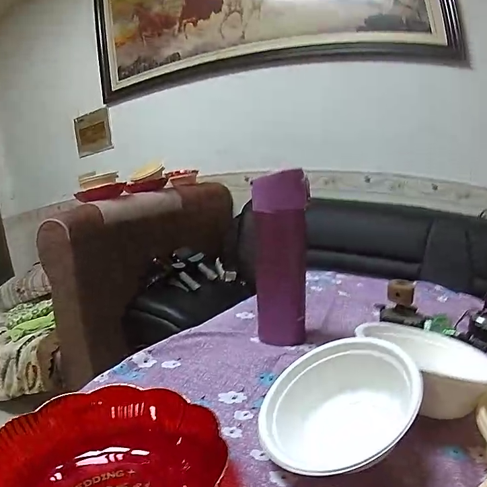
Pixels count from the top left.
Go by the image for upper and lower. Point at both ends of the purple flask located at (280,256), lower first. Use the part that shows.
(280,346) and (277,168)
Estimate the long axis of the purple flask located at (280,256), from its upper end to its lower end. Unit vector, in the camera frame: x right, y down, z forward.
x=0.04, y=0.98, z=0.17
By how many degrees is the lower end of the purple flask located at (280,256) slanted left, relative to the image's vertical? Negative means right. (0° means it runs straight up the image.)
-1
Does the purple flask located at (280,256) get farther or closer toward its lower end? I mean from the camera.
farther
